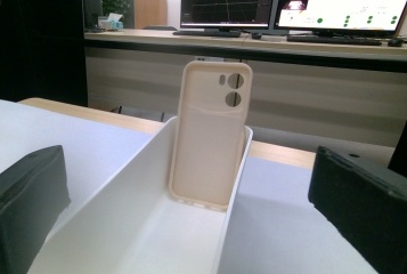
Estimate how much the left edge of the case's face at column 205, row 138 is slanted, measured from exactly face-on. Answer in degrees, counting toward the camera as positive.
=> -8
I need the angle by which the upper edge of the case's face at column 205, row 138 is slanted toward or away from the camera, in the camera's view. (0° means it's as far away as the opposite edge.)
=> Toward by 3°.
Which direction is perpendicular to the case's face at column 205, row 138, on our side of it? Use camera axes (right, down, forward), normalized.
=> (-0.15, 0.05, -0.99)
